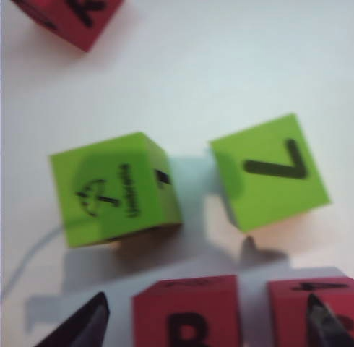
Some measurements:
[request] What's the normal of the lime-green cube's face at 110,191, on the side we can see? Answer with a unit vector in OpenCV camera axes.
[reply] (-0.21, -0.14, -0.97)
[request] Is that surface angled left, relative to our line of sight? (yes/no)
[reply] Yes.
